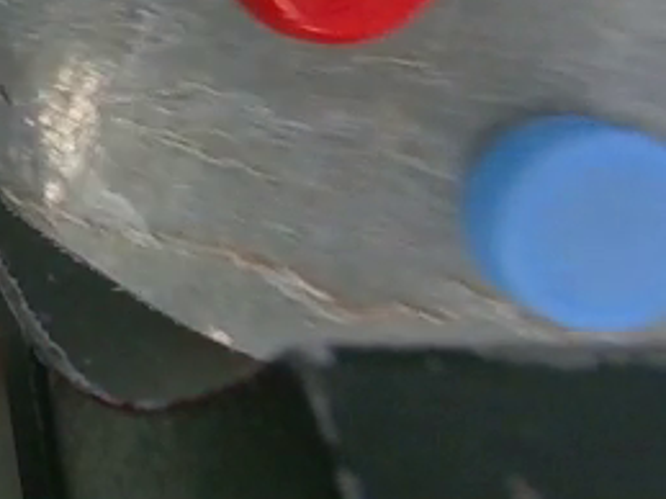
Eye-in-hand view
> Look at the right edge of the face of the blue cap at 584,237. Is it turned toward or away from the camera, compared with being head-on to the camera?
away from the camera
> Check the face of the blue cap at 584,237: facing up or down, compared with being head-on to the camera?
down
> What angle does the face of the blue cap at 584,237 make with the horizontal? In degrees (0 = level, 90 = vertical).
7 degrees
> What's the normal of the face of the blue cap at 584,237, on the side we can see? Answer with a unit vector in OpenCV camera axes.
[0.23, 0.26, -0.94]
